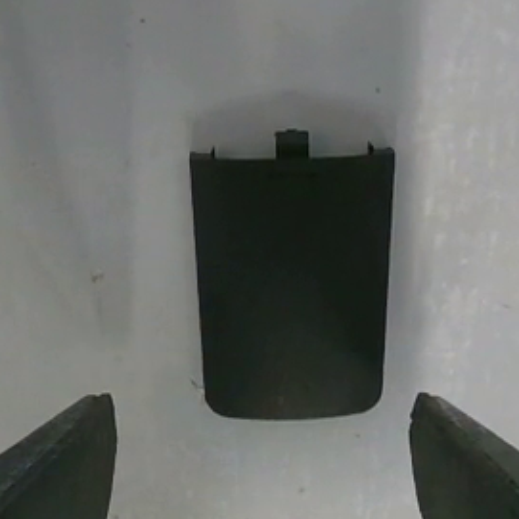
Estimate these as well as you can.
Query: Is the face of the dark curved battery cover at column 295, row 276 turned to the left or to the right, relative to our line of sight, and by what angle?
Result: 3° to the right.
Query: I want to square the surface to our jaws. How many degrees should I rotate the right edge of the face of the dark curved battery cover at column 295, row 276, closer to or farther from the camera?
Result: Turn it 1° closer to the camera.
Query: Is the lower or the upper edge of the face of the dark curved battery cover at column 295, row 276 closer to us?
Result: The upper edge.
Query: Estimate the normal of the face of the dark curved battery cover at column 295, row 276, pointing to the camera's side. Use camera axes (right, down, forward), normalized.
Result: [0.00, 0.37, -0.93]
